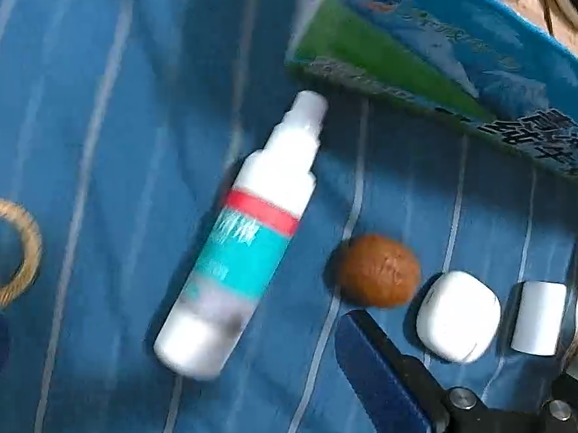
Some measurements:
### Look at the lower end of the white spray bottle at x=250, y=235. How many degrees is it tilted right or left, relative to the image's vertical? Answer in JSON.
{"direction": "left", "degrees": 26}

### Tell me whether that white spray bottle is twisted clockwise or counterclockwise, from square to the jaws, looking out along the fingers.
clockwise

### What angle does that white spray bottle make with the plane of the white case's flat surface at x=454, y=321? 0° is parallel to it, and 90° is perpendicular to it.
1 degree

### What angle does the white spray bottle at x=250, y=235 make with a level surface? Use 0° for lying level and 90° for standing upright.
1 degree

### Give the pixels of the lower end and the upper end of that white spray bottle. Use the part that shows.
x=178, y=374 and x=314, y=92

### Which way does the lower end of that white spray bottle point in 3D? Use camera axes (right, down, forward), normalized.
(-0.42, 0.90, -0.05)

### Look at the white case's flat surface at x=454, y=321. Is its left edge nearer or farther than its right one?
nearer

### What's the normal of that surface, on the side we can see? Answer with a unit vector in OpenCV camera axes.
(0.17, -0.01, -0.99)

